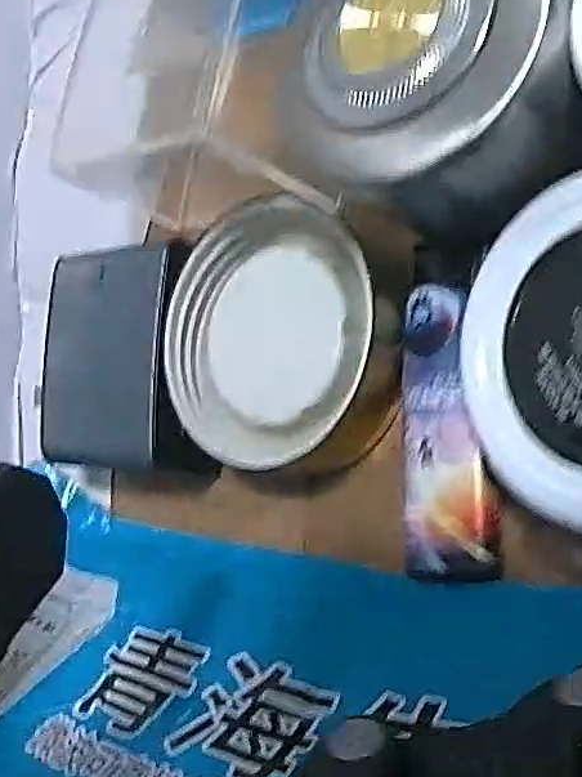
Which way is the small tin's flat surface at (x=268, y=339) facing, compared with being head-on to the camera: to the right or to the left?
to the left
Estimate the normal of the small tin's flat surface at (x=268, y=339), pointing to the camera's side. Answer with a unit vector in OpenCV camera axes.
(-0.55, -0.02, -0.83)
